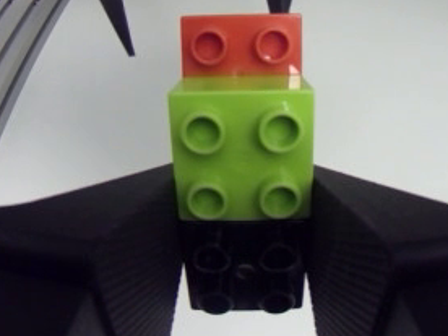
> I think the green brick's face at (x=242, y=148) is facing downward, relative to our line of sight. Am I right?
Yes.
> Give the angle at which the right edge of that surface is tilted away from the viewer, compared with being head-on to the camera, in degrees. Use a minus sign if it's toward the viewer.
-1
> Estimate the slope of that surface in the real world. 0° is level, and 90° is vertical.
49 degrees.
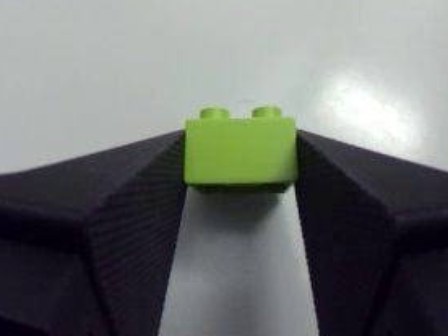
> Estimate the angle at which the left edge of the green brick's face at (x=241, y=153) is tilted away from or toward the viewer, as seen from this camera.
2 degrees away.
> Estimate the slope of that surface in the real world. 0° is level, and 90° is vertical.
19 degrees.
